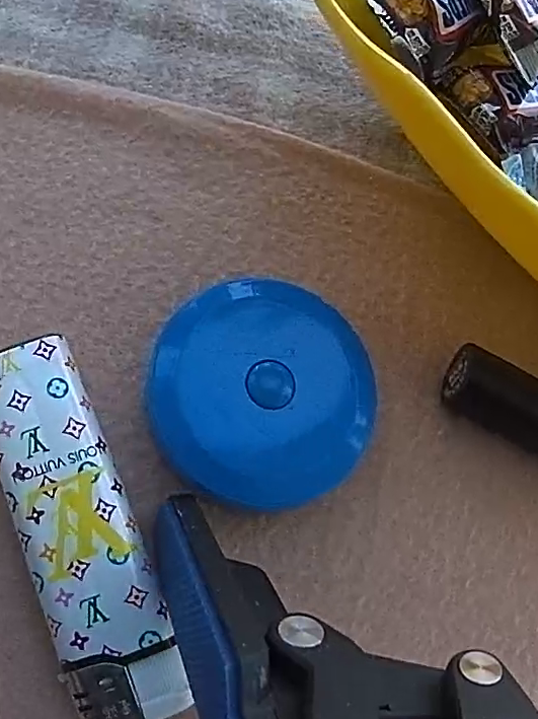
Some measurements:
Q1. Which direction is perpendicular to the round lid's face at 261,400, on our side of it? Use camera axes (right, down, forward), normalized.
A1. x=0.23, y=-0.33, z=-0.91

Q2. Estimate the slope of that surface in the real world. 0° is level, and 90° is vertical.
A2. 1°.

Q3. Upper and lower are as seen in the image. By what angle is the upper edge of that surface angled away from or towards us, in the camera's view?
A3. Away from us by 16°.

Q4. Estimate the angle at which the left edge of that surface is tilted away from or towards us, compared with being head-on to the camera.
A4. Towards us by 14°.

